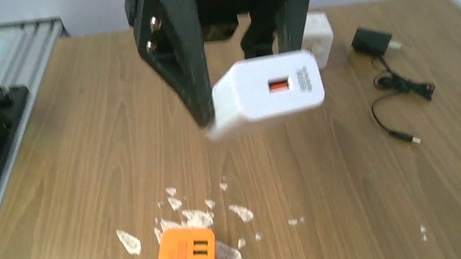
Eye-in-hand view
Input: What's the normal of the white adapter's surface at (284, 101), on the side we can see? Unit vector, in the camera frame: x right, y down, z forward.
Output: x=0.37, y=-0.26, z=-0.89
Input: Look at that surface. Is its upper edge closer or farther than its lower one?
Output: farther
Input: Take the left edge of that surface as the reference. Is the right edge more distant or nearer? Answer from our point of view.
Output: more distant
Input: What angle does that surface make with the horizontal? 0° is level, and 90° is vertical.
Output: 37°
